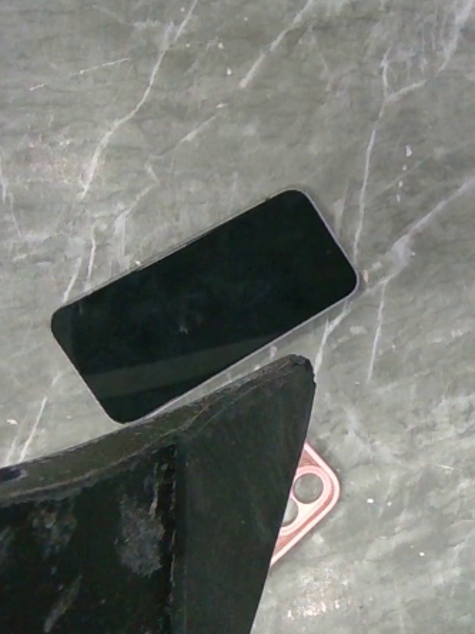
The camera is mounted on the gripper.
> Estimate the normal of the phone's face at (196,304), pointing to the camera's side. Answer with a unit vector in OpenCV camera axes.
(-0.10, -0.08, -0.99)
